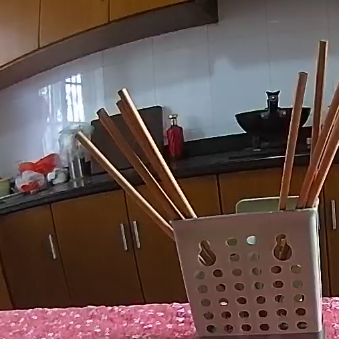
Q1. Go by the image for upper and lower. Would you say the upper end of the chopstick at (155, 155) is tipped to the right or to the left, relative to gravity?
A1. Left

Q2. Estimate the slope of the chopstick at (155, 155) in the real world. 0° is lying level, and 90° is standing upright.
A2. 64 degrees

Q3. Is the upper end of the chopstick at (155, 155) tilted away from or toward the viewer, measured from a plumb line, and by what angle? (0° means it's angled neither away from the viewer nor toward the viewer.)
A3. Toward by 10 degrees

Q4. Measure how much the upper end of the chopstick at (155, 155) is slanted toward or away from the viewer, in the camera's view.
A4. Toward by 10 degrees

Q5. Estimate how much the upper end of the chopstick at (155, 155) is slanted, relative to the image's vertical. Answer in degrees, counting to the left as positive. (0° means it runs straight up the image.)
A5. 31

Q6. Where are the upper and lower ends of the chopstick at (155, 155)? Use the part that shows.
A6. (117, 92) and (194, 218)

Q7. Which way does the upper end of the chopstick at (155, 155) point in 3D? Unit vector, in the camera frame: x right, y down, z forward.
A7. x=-0.53, y=-0.82, z=-0.21

